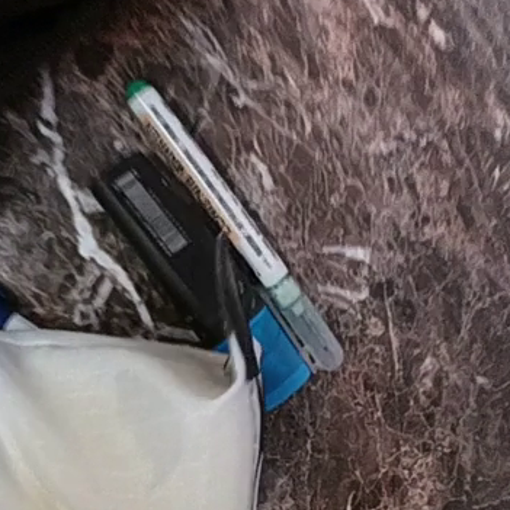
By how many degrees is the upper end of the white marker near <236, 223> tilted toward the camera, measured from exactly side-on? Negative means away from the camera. 3
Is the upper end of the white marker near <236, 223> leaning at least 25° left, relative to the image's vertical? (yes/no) yes
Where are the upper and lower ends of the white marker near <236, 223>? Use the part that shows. <129, 84> and <333, 370>
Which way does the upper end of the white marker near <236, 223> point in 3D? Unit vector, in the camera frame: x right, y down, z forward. (-0.57, -0.81, -0.12)
